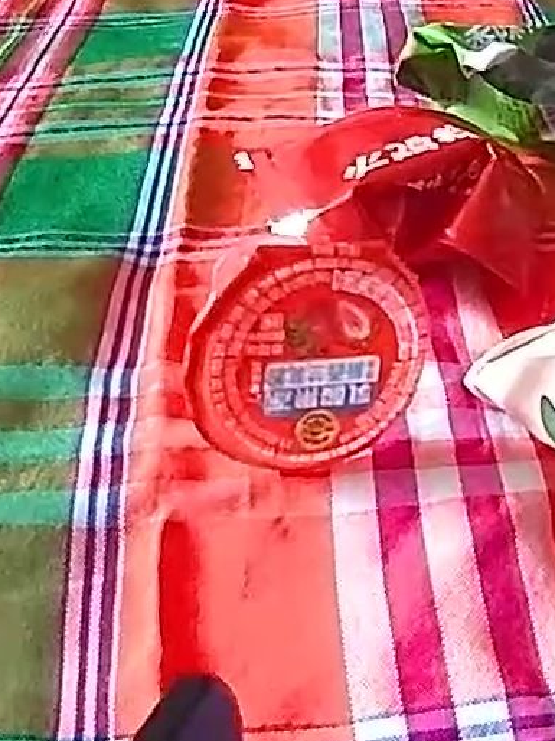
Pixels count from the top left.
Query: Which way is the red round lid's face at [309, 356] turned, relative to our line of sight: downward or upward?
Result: Downward
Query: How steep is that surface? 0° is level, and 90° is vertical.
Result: 75°
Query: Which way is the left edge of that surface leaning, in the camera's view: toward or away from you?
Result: Toward me
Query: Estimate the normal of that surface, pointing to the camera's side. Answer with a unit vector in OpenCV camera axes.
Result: (0.26, 0.45, -0.85)
